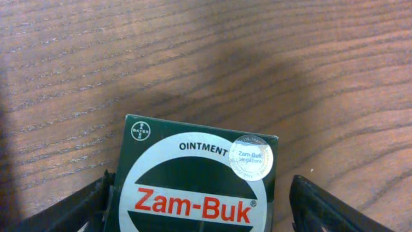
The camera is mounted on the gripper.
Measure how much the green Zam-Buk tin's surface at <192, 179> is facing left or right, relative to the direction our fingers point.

3 degrees right

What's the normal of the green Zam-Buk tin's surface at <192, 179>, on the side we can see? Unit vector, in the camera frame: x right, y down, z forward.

x=0.05, y=-0.15, z=-0.99

